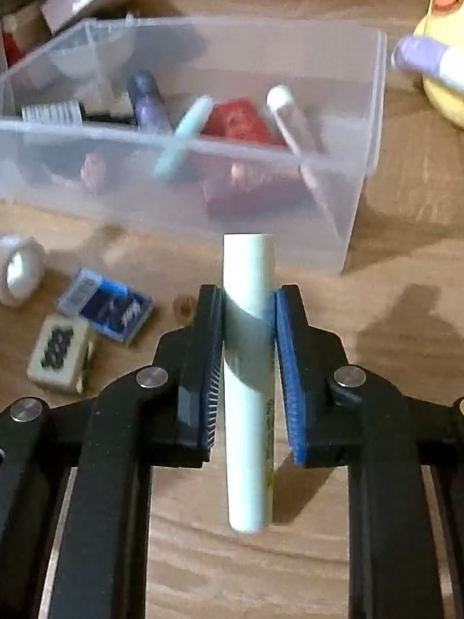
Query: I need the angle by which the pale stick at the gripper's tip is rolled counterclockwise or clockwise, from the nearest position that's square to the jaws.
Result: 0°.
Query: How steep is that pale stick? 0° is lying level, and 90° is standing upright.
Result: 44°.
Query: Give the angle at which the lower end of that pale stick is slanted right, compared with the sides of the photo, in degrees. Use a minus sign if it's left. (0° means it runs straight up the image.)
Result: 0
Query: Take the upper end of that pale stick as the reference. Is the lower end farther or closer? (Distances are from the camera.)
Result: Farther.
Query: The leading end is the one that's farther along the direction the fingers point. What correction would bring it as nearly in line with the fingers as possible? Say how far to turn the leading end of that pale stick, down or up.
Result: Turn it down by 72°.
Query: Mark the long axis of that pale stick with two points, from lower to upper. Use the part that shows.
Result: (249, 532) and (249, 235)
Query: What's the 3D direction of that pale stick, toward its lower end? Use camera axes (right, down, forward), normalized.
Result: x=0.01, y=0.98, z=0.21
